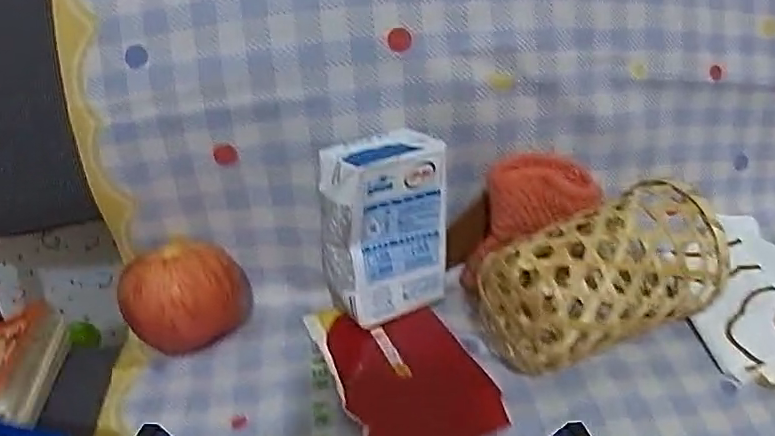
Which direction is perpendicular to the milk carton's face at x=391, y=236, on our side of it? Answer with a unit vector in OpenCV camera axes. x=0.46, y=0.31, z=-0.83
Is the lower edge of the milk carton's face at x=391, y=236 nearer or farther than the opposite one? farther
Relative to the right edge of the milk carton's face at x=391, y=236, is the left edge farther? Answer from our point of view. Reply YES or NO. NO
